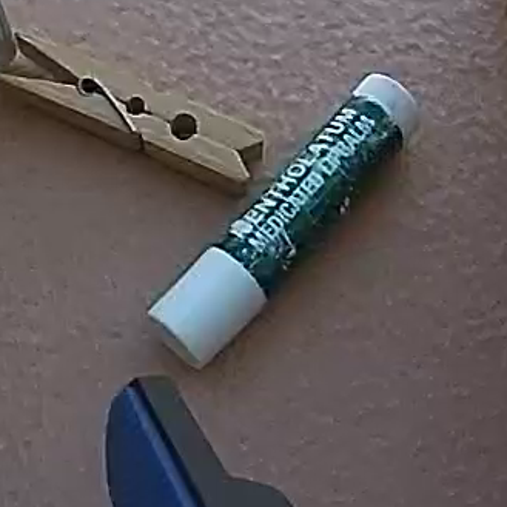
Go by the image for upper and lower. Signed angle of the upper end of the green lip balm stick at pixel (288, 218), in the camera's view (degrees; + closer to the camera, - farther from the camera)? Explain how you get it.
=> Ends: upper (402, 86); lower (166, 345)
Axis, lower to upper (right, down, forward): [0.67, -0.69, 0.27]
Result: -19
